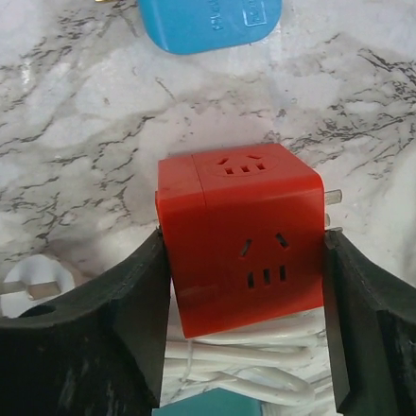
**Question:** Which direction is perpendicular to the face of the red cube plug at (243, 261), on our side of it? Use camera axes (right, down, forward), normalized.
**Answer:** (0.08, 0.37, -0.93)

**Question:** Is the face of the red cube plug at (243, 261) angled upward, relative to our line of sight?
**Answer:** Nope

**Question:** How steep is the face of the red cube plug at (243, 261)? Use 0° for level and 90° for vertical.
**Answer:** 1 deg

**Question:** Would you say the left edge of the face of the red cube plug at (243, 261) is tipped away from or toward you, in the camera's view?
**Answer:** Toward

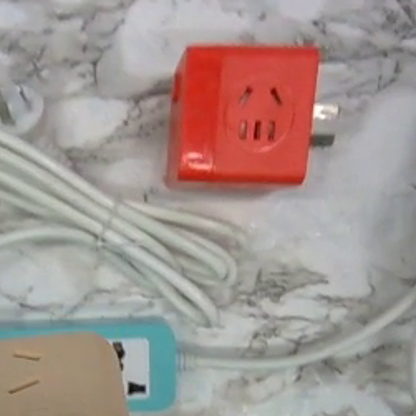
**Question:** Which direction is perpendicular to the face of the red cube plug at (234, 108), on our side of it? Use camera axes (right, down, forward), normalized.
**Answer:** (0.13, -0.04, -0.99)

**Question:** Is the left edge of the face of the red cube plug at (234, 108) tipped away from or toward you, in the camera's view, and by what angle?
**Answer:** Toward by 10 deg

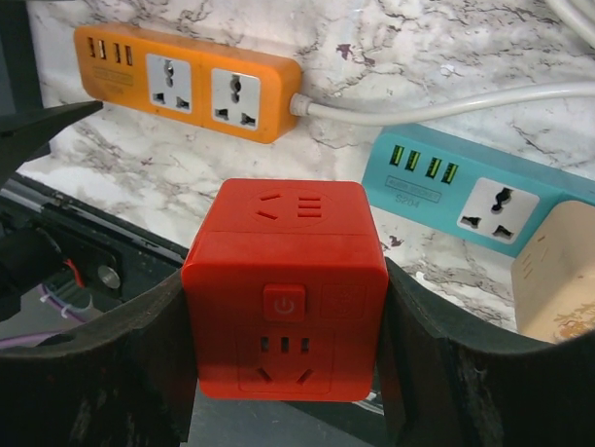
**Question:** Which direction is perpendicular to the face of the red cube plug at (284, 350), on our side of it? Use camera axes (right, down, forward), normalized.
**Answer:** (-0.03, 0.43, -0.90)

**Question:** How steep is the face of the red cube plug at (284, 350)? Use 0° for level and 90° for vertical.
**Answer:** 21 deg

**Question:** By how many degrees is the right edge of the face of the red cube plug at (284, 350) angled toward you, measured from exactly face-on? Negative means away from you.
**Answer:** 5

